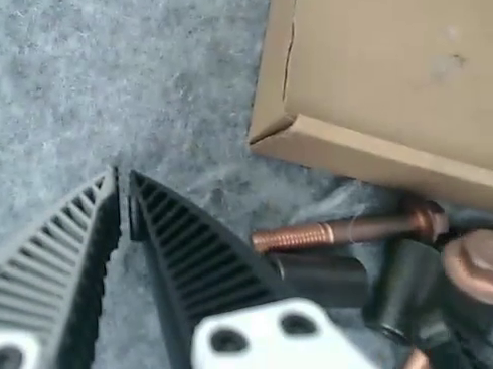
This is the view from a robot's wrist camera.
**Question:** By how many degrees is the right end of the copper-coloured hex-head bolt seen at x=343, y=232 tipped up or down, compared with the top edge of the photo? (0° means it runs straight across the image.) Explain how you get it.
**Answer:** Ends: right x=447, y=217; left x=252, y=245
Result: up by 8°

